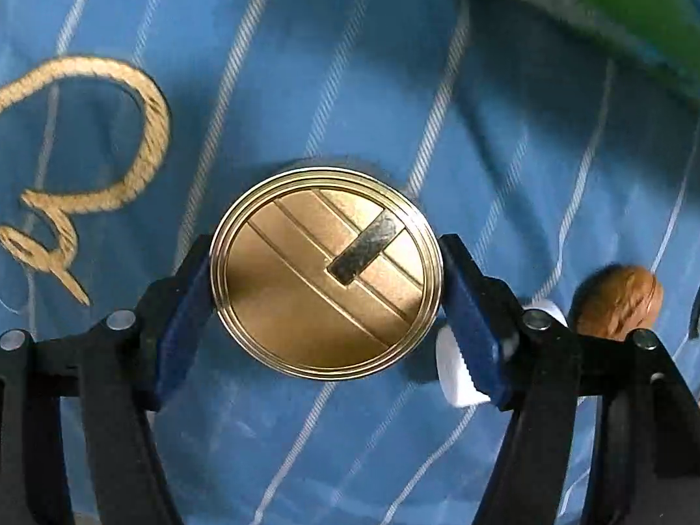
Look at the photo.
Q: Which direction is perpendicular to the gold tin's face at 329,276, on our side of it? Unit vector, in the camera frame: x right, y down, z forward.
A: x=0.08, y=0.35, z=-0.94
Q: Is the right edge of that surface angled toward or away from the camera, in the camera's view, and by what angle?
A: 2 degrees away from the camera
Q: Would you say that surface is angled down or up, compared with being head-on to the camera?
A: Down
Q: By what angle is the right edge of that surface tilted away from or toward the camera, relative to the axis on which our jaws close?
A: 0 degrees
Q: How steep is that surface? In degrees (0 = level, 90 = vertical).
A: 4 degrees
